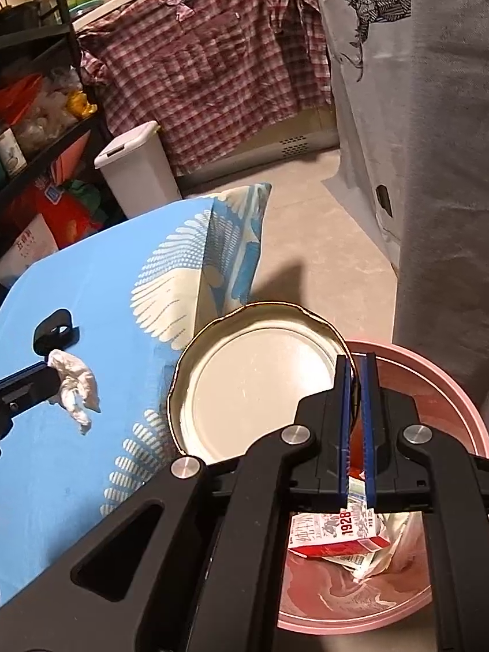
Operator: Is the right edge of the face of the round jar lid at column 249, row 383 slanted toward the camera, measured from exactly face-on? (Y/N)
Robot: Y
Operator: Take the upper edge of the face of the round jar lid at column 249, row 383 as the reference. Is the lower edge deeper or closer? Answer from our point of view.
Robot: closer
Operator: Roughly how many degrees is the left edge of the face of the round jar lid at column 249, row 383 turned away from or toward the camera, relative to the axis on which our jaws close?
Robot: away by 4 degrees
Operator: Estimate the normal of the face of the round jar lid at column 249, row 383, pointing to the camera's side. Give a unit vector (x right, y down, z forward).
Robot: (-0.33, -0.48, -0.82)
